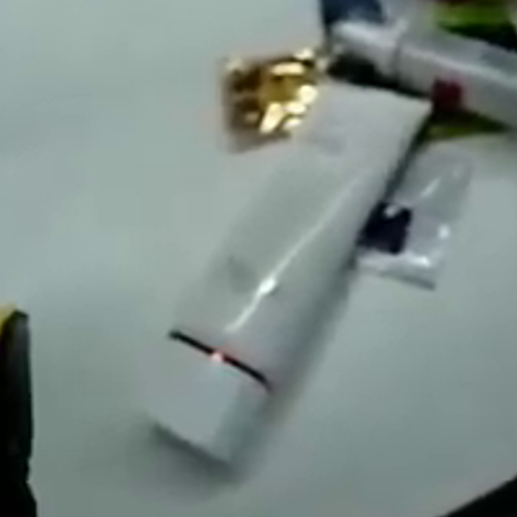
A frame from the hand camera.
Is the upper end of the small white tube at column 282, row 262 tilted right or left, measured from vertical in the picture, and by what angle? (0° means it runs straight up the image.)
right by 30°
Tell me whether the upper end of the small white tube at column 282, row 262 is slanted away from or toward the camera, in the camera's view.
away
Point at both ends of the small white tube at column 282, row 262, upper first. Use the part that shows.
column 384, row 81 and column 175, row 438
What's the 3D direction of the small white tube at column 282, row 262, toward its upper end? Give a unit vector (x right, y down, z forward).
(0.47, -0.78, 0.41)
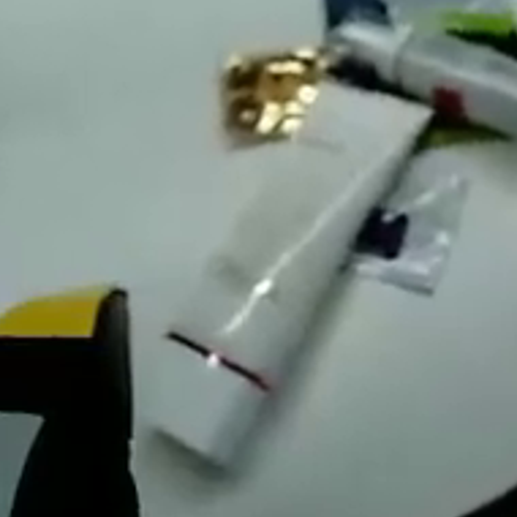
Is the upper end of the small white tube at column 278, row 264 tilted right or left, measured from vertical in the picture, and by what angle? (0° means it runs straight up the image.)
right by 29°
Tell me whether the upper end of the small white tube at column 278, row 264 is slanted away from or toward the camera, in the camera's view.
away
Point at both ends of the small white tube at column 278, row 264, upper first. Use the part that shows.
column 379, row 82 and column 181, row 443
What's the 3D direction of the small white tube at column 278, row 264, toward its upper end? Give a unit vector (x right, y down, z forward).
(0.46, -0.78, 0.43)
